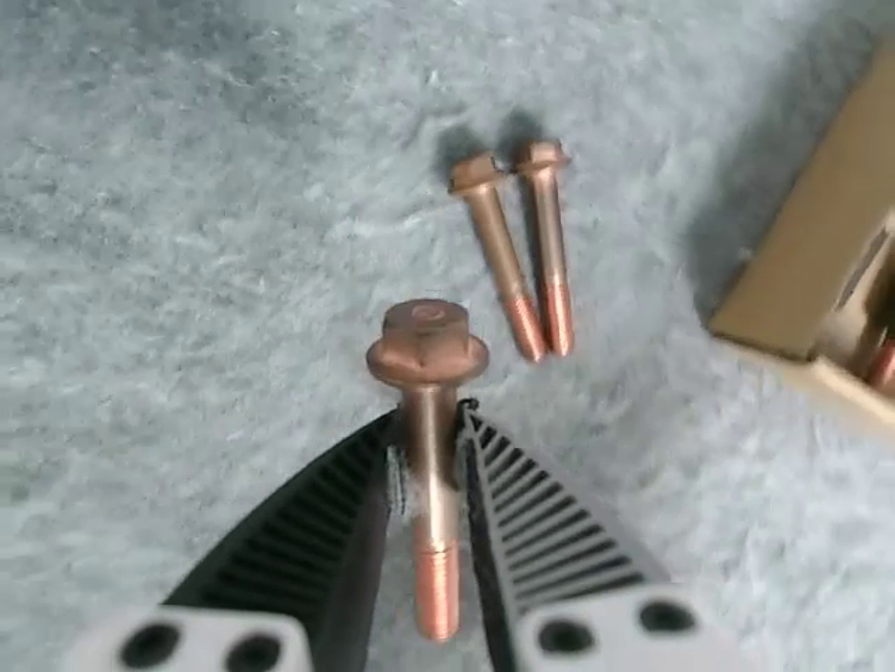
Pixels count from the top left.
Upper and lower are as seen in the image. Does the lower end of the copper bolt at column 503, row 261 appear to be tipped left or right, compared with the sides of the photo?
right

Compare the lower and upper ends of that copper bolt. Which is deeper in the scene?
lower

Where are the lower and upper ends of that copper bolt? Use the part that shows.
column 538, row 361 and column 468, row 158

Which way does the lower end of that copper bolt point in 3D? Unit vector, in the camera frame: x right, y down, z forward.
x=0.35, y=0.88, z=0.33

